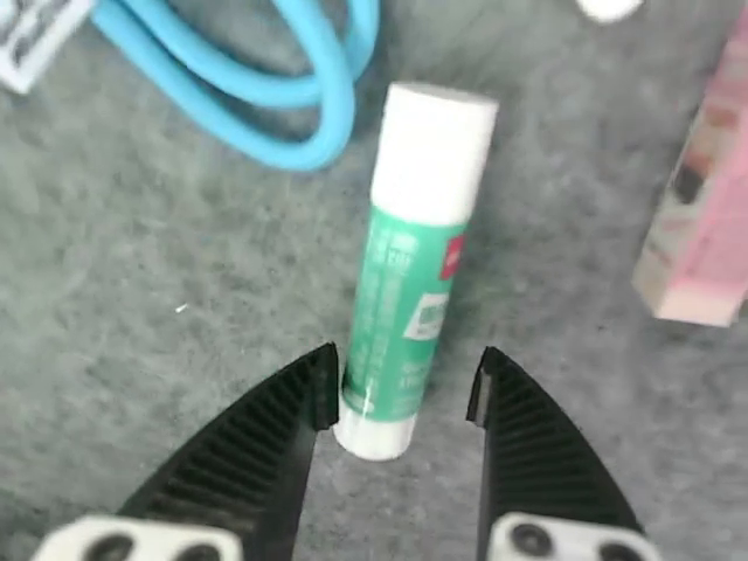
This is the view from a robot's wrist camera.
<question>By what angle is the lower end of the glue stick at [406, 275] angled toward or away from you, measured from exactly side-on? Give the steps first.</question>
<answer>Ends: lower [367, 459]; upper [446, 87]
Axis, upper to lower (right, down, forward): [-0.16, 0.87, 0.47]
Result: 30° away.</answer>
